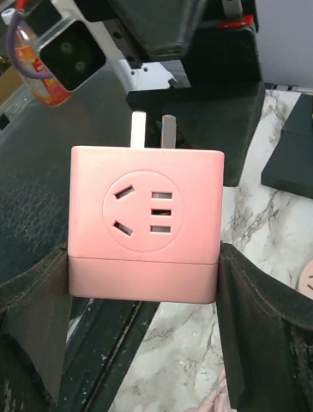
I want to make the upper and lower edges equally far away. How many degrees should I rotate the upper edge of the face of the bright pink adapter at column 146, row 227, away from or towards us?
turn it away from us by 6 degrees

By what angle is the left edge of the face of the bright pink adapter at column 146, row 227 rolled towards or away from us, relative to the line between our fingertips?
0 degrees

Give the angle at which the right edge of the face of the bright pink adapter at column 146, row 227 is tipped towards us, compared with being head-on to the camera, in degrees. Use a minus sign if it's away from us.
4

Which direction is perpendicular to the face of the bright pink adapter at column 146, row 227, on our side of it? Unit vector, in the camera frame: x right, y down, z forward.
[-0.04, 0.05, -1.00]

